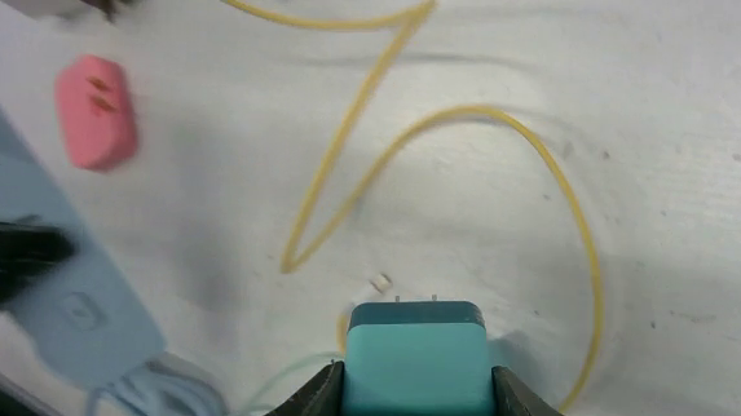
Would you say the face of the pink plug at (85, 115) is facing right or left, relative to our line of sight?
Left
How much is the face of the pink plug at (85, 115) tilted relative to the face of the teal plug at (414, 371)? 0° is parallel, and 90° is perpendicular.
61°
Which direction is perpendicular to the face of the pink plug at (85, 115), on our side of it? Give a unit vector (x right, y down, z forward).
x=-0.53, y=-0.03, z=-0.85
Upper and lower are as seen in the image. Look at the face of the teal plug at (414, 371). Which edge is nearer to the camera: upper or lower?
The lower edge
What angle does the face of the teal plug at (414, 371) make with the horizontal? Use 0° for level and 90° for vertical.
61°
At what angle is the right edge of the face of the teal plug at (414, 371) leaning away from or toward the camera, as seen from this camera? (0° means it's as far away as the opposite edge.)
0°
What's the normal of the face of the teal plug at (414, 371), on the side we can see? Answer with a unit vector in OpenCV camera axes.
x=-0.05, y=-0.86, z=-0.51
